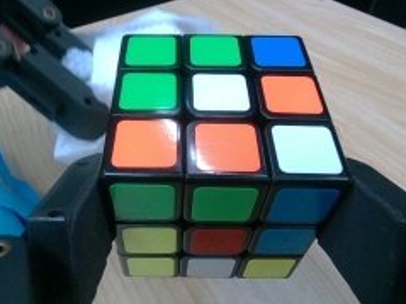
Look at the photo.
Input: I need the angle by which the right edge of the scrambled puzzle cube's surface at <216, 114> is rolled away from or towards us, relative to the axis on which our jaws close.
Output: away by 1 degree
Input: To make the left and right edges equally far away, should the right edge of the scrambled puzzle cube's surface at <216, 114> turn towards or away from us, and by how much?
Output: turn it towards us by 8 degrees
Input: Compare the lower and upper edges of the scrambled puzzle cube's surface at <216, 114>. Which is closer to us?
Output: lower
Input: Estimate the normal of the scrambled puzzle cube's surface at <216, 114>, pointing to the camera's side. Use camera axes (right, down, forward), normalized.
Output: x=0.07, y=-0.63, z=-0.78
